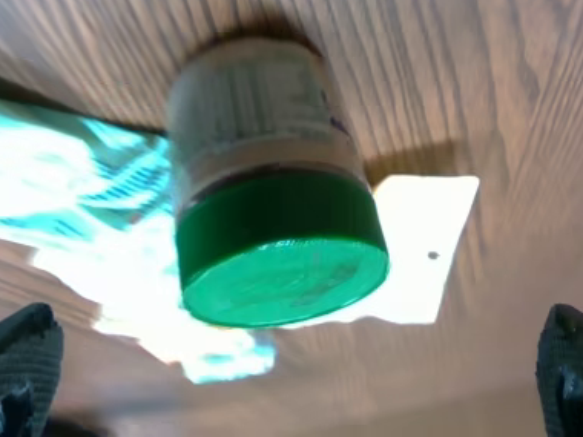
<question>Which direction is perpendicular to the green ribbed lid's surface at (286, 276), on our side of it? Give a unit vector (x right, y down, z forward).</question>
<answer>x=0.19, y=0.84, z=-0.51</answer>
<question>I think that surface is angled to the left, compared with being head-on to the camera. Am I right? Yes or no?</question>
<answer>no</answer>
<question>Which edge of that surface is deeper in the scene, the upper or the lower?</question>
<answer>lower</answer>
